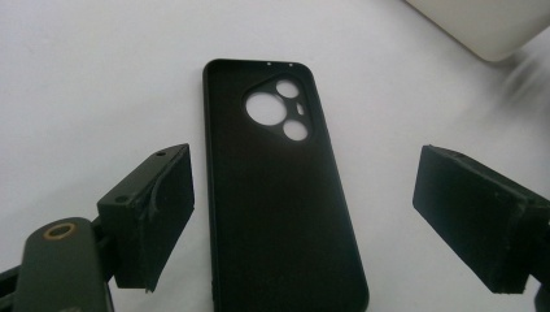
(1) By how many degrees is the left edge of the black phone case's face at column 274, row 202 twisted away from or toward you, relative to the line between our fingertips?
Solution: toward me by 13 degrees
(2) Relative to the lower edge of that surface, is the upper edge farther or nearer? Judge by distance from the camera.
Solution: farther
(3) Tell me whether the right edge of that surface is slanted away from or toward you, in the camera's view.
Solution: away from me
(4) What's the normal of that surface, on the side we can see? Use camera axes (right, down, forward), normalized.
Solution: x=0.22, y=-0.48, z=-0.85
